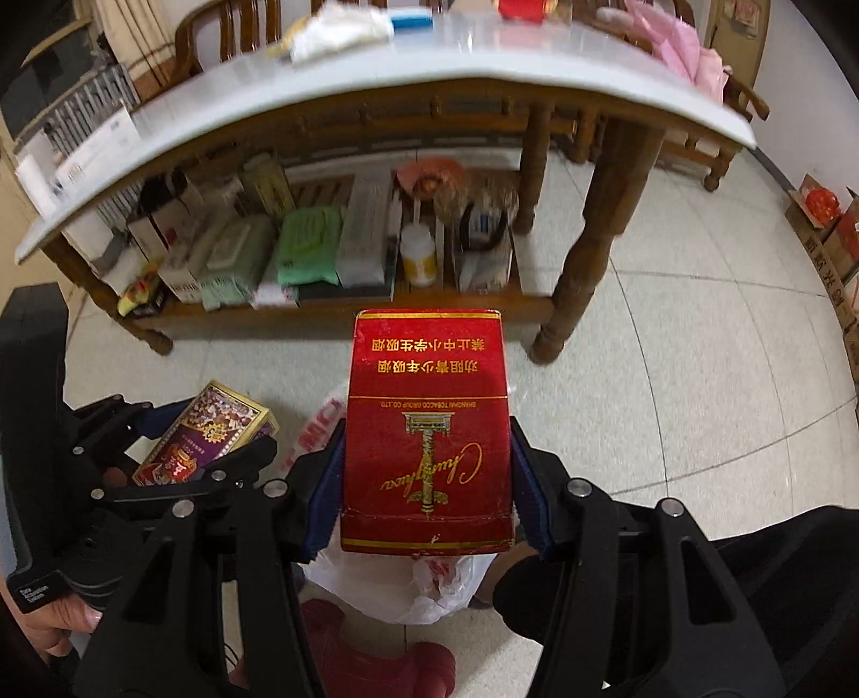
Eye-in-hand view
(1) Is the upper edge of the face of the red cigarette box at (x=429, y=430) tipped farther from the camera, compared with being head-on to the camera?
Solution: yep
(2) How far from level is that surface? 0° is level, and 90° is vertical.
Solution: 4°
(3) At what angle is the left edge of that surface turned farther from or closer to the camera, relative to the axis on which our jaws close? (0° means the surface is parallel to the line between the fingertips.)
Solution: 1° farther
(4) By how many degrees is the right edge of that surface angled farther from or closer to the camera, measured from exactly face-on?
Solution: 1° closer
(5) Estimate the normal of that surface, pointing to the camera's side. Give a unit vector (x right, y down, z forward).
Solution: [-0.02, -0.43, -0.90]
